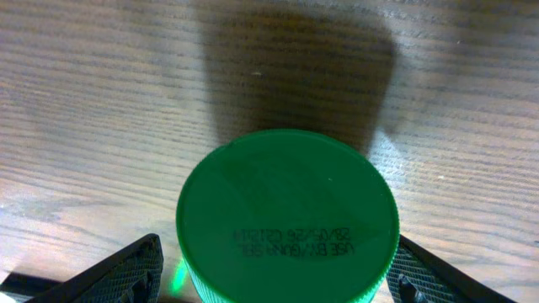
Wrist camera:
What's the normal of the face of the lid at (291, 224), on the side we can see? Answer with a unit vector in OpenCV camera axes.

[0.01, -0.43, -0.90]

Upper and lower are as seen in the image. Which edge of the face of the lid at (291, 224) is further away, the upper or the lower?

The upper edge.

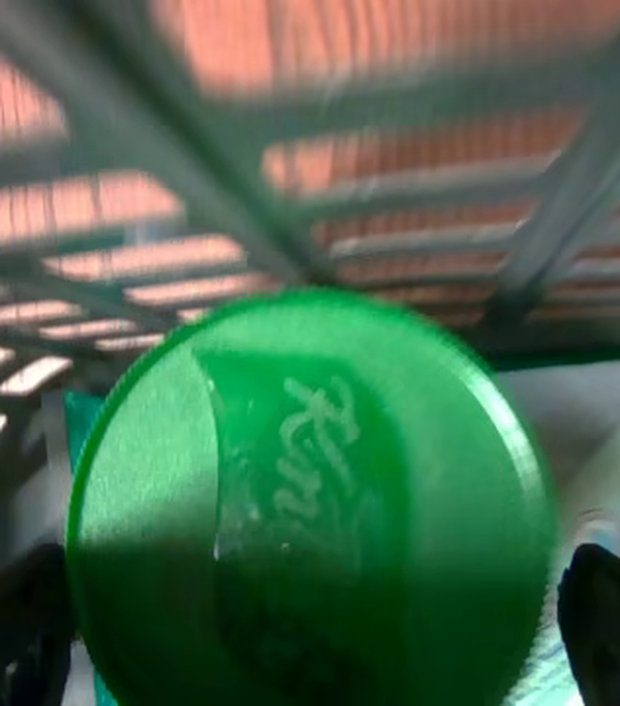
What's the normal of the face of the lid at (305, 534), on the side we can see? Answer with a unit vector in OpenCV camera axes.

[-0.12, -0.02, -0.99]

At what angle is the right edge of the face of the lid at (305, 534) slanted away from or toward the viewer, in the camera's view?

Toward the viewer by 8 degrees.

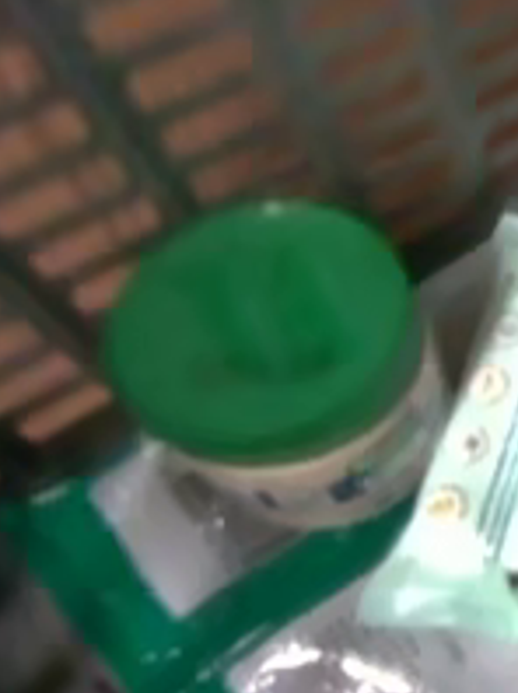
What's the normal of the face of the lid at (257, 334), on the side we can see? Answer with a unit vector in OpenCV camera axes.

[-0.24, -0.31, -0.92]

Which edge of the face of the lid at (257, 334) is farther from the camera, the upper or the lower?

The upper edge.

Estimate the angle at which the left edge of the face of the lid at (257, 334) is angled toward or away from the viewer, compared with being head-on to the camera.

Away from the viewer by 15 degrees.

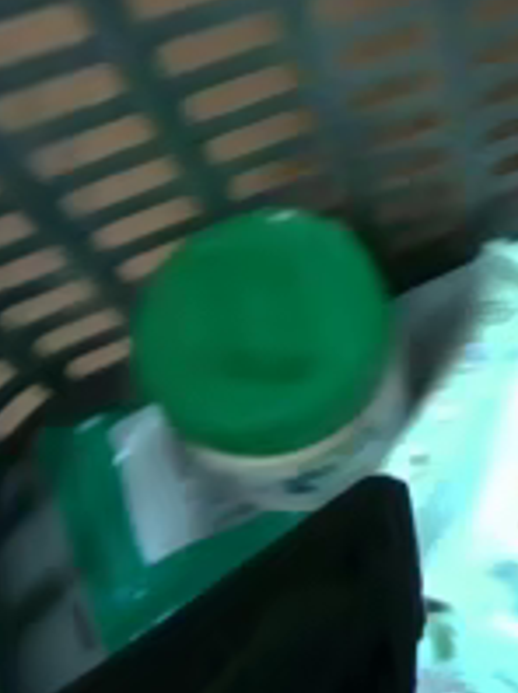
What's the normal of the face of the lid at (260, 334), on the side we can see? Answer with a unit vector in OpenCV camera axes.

[-0.20, -0.29, -0.93]

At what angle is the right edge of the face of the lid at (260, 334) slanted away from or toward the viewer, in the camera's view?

Toward the viewer by 12 degrees.

